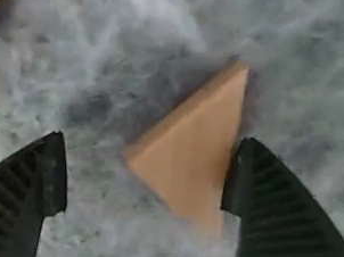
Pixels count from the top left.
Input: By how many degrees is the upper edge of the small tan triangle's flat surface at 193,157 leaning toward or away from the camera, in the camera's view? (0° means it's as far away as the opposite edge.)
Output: toward by 33°
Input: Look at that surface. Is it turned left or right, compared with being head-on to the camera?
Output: right
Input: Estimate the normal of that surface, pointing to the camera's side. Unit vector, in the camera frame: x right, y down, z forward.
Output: x=0.16, y=0.49, z=-0.86
